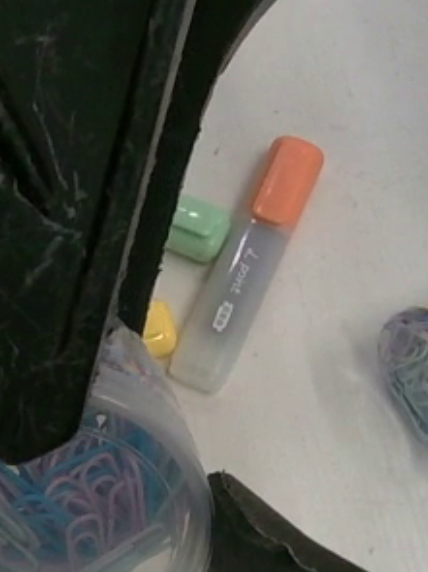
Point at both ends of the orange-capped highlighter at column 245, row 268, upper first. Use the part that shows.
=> column 306, row 141 and column 189, row 385
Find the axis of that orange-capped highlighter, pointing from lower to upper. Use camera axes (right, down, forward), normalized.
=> x=0.40, y=-0.83, z=0.39
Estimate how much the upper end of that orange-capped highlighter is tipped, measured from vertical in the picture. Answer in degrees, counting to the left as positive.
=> -26
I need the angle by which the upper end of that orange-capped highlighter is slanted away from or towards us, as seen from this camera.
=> 25° away from us
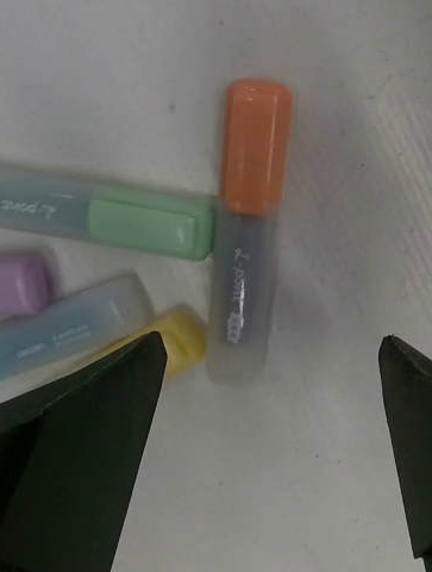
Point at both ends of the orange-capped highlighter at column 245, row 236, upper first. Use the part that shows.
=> column 255, row 78 and column 236, row 384
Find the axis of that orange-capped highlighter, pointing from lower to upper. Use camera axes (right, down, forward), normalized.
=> x=0.04, y=-0.92, z=-0.38
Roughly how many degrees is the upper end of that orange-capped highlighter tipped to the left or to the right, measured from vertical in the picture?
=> 4° to the right
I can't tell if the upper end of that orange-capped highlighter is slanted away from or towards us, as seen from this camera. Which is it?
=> Towards us
